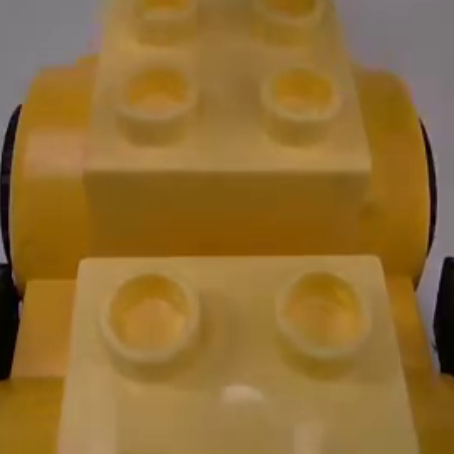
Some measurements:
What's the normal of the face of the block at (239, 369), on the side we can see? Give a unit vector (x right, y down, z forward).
(0.01, -0.50, -0.87)
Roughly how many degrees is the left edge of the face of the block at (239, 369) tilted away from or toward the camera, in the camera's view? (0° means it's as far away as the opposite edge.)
toward by 1°
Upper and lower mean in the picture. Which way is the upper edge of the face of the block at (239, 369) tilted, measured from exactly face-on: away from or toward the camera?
away
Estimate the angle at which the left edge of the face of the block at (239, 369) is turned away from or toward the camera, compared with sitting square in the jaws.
toward by 1°
